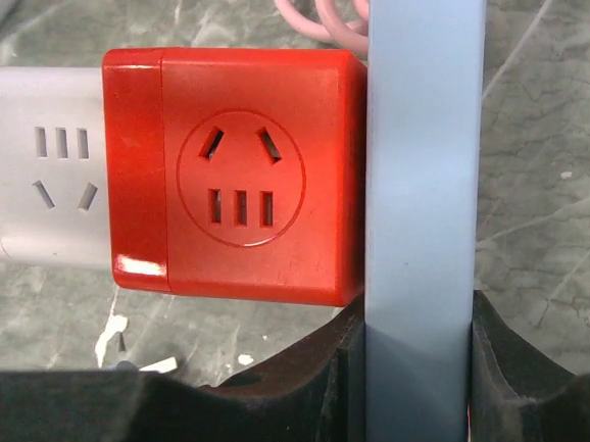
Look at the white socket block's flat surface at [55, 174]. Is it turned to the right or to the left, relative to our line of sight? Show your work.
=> Normal (right, down, forward): (-0.44, 0.13, -0.89)
Result: To the left.
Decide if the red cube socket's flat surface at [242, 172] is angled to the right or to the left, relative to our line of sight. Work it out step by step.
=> Normal (right, down, forward): (-0.38, 0.08, -0.92)
Result: To the left.
